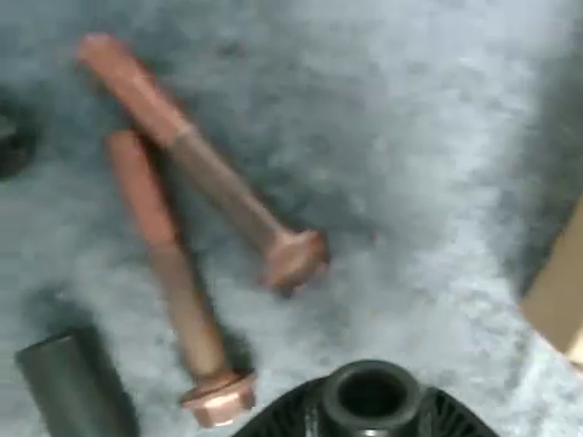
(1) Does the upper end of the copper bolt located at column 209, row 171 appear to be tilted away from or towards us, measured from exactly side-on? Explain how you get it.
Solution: Ends: upper column 87, row 35; lower column 310, row 281
Axis, lower to upper (right, down, forward): [-0.65, -0.74, 0.14]
Result: away from us
